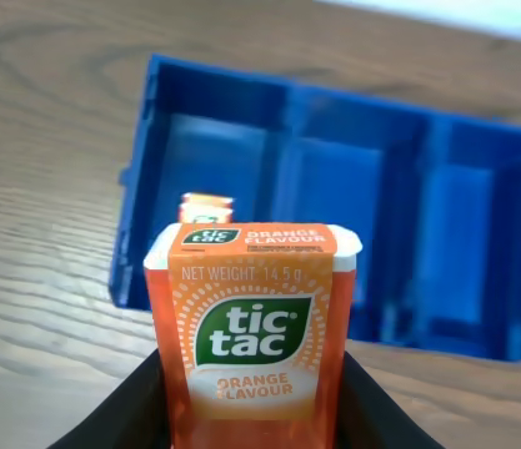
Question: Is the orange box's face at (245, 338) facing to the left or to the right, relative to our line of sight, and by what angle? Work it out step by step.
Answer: Normal (right, down, forward): (0.03, 0.33, -0.94)
Result: 0 degrees

